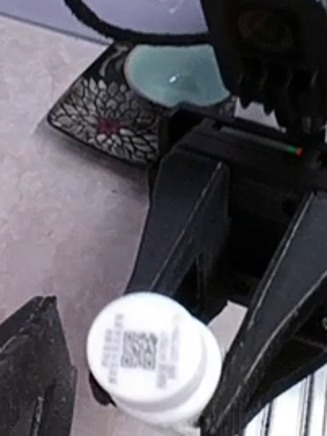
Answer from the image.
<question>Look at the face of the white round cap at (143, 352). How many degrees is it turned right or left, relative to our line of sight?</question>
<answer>11° left</answer>
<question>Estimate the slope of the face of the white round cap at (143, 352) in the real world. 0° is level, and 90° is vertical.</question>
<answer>20°</answer>
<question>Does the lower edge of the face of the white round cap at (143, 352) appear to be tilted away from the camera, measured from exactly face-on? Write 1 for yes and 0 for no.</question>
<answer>0</answer>
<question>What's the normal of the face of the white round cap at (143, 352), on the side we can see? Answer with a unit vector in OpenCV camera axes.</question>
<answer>[-0.14, -0.39, -0.91]</answer>
